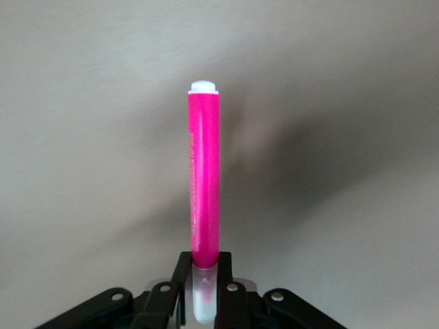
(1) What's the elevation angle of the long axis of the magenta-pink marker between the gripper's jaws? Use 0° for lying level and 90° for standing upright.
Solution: 6°
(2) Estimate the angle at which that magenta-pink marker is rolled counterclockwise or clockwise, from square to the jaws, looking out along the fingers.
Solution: clockwise by 2°
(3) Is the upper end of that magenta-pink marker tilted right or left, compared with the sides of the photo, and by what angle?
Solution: 0°
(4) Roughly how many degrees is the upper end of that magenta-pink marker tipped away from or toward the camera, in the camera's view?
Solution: toward by 17°
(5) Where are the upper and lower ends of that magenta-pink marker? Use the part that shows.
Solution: (204, 81) and (205, 268)
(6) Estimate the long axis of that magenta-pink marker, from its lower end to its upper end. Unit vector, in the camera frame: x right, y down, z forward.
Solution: (0.01, -0.97, -0.22)
